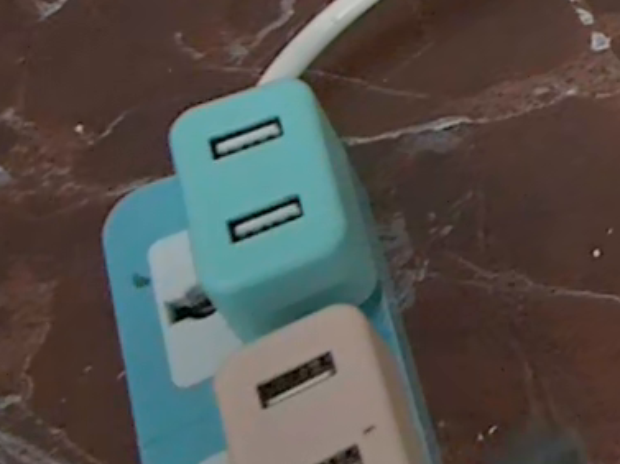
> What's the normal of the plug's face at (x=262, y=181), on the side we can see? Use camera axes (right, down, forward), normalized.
(-0.24, -0.35, -0.91)
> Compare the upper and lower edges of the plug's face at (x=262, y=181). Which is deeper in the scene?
Upper.
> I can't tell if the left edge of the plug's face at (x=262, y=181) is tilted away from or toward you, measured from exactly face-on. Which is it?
Away.
